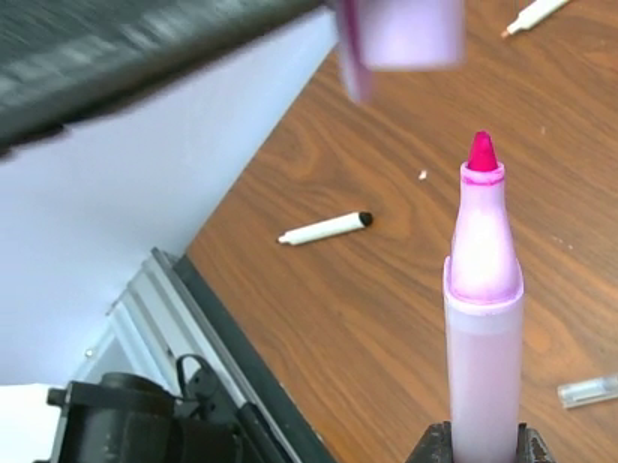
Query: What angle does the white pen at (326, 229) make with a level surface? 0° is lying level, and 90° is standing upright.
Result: 2 degrees
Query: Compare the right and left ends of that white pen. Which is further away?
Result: The left end
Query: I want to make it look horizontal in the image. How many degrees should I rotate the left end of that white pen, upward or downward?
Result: Turn it upward by 15 degrees
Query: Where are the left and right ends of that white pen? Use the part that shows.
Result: (278, 241) and (372, 216)
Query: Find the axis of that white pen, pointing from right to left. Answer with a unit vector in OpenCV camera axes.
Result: (-0.69, 0.21, 0.69)
